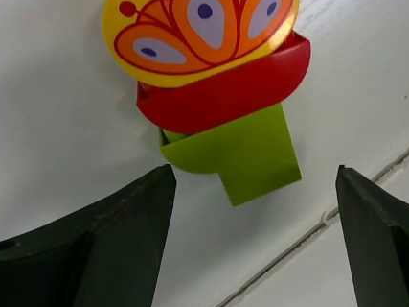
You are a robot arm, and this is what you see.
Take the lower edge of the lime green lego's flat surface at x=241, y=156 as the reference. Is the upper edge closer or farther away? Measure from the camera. closer
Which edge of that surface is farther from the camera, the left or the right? right
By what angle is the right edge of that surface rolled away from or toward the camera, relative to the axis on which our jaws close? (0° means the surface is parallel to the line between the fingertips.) 16° away
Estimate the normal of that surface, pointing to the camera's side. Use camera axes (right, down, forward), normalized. [0.13, 0.50, -0.86]
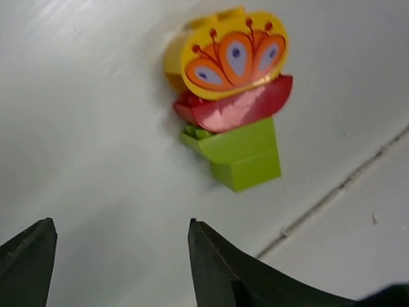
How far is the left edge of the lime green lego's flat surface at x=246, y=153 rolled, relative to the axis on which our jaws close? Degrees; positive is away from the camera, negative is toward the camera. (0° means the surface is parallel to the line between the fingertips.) -11
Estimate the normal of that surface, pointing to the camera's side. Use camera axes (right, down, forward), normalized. [0.36, 0.24, -0.90]
